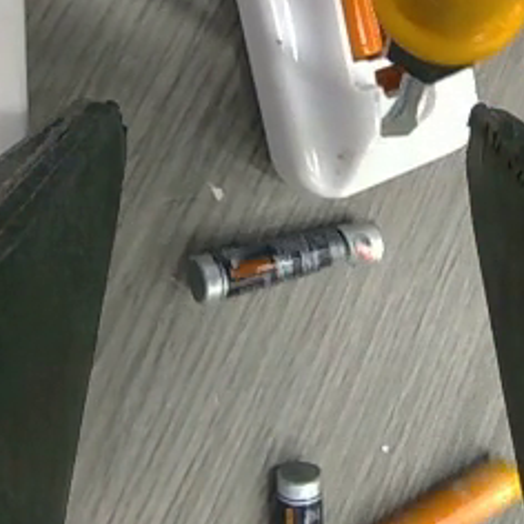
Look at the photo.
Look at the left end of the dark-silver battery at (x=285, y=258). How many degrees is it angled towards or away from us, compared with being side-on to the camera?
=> 32° towards
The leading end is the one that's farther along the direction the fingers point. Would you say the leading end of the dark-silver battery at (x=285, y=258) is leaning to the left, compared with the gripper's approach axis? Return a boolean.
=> False
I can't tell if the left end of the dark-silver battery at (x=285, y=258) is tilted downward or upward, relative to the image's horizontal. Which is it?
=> Down
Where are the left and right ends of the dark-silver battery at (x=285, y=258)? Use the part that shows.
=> (x=187, y=284) and (x=381, y=232)
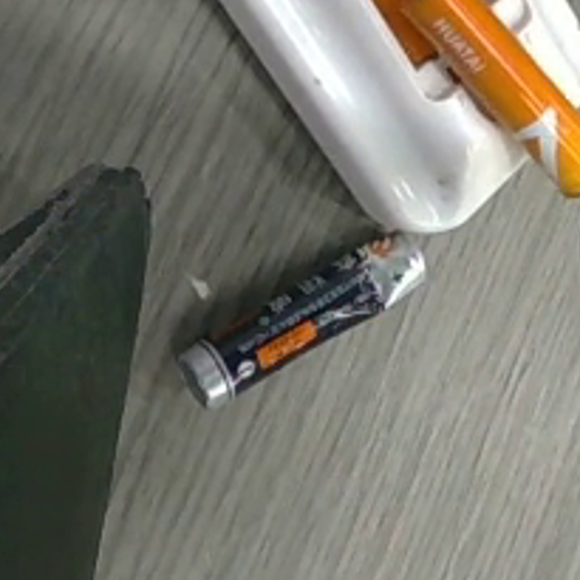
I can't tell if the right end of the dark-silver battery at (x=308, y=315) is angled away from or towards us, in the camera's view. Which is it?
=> Away
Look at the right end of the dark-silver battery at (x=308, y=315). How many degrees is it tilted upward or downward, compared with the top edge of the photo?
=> 30° up
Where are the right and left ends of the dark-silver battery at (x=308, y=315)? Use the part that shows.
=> (x=423, y=248) and (x=189, y=385)
